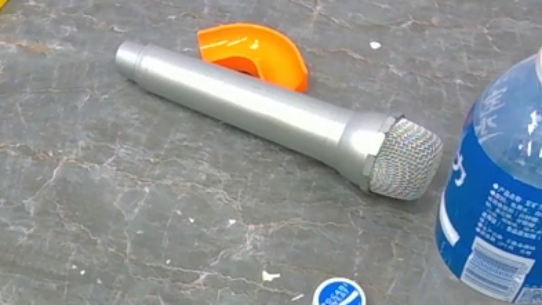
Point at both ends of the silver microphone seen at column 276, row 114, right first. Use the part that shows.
column 434, row 175 and column 116, row 54
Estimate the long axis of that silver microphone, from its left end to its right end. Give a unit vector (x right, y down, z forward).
[0.84, 0.34, -0.42]
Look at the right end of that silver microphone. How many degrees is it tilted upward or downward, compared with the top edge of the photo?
Down by 21 degrees.
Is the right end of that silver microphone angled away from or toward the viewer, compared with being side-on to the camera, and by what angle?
Toward by 28 degrees.
